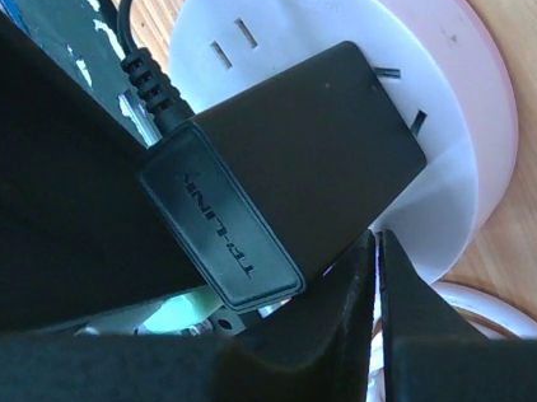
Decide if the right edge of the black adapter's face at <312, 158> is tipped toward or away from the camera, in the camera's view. Away.
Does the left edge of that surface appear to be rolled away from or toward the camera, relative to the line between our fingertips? Toward.
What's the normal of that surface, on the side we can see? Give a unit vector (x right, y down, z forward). x=0.50, y=-0.30, z=-0.81
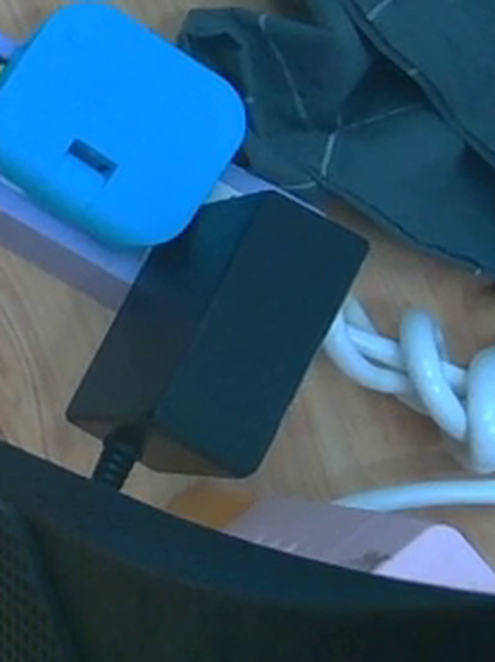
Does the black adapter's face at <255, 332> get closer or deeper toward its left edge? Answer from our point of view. Closer.
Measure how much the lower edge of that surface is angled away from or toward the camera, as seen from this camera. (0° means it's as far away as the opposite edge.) 3° toward.
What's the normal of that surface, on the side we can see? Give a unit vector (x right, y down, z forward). x=0.51, y=-0.05, z=-0.86
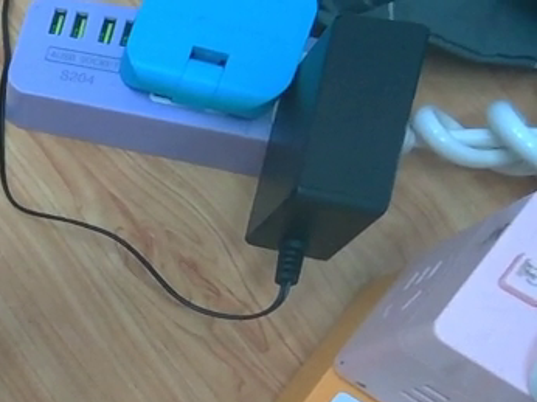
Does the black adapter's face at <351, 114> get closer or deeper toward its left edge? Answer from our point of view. Closer.
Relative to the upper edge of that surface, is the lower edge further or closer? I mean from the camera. Closer.
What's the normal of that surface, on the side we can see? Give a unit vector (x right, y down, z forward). x=0.31, y=-0.37, z=-0.88
